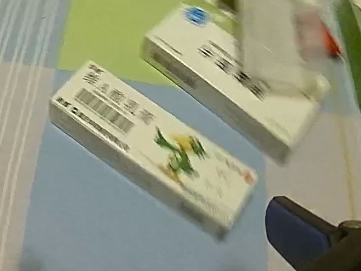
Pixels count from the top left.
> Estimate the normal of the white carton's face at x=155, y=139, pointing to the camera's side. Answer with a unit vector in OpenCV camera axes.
[0.23, -0.41, -0.88]
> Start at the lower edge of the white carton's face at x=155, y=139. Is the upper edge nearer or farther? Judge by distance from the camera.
farther
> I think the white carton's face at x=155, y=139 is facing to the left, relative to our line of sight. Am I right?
no
